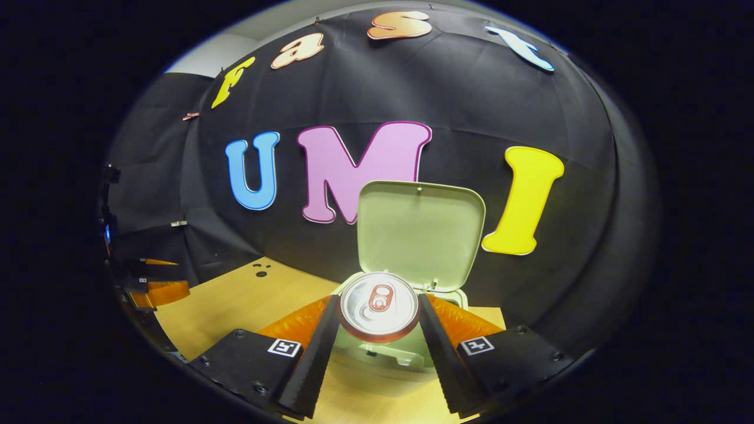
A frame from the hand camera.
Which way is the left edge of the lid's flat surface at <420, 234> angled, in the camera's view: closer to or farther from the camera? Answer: Farther
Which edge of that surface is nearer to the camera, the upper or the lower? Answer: Upper
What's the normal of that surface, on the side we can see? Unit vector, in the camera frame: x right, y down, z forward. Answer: x=-0.43, y=0.25, z=-0.87
